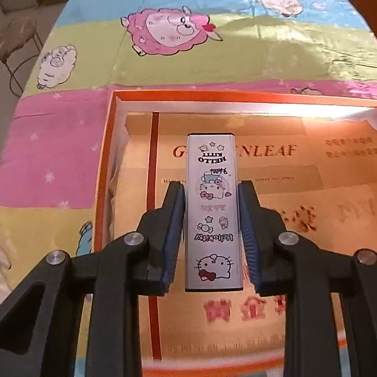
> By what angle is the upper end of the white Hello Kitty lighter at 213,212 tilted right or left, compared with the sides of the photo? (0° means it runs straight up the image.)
Left by 2°
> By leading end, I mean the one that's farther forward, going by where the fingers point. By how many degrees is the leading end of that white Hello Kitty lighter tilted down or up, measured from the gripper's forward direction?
Up by 41°
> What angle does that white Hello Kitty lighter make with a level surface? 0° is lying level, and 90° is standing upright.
0°
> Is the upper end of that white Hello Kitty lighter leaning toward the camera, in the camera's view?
No
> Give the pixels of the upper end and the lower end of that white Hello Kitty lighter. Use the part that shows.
211,133 and 215,291
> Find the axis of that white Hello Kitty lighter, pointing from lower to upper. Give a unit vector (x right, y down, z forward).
x=0.01, y=-0.95, z=0.32
